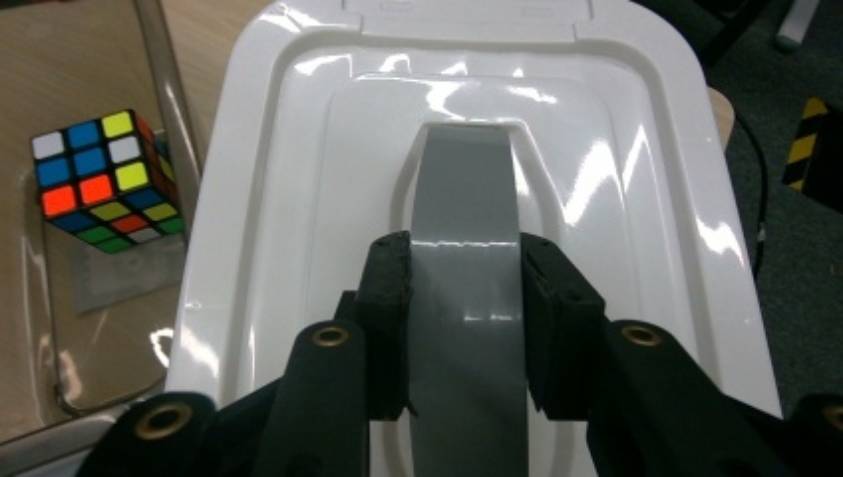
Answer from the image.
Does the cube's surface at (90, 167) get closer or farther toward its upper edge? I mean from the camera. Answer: Farther
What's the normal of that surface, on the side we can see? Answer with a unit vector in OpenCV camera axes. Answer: x=0.06, y=-0.36, z=-0.93
